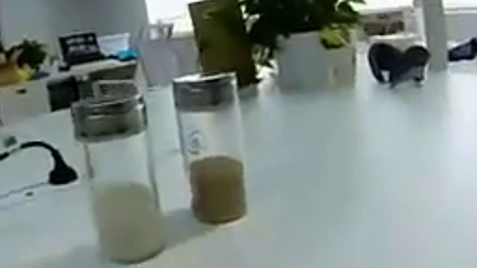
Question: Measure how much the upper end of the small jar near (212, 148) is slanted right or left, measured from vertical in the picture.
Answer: left by 7°

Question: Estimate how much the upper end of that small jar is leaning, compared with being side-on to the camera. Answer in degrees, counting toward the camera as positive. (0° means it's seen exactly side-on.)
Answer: 17

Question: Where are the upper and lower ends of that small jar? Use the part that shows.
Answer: (202, 73) and (221, 223)

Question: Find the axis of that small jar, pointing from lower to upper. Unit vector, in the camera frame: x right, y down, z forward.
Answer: x=-0.11, y=-0.96, z=-0.26

